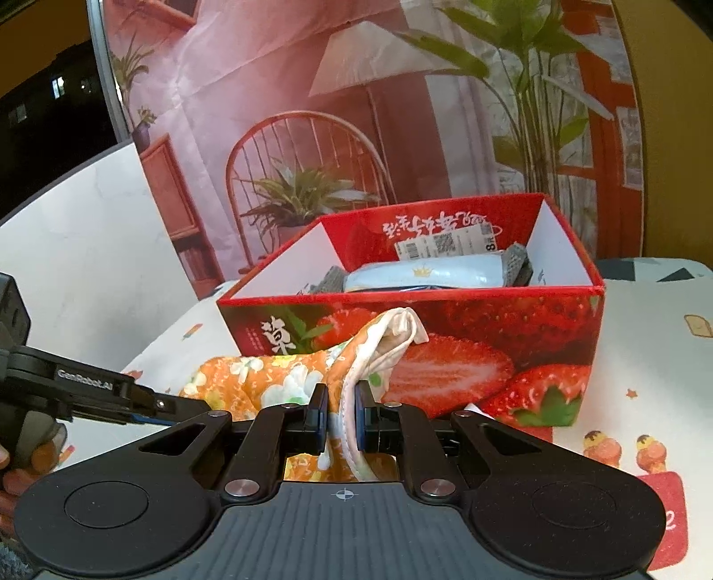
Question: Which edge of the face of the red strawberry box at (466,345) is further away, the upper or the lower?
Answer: The lower edge.

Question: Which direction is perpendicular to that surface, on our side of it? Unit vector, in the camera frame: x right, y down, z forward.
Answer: x=-0.35, y=0.50, z=-0.80

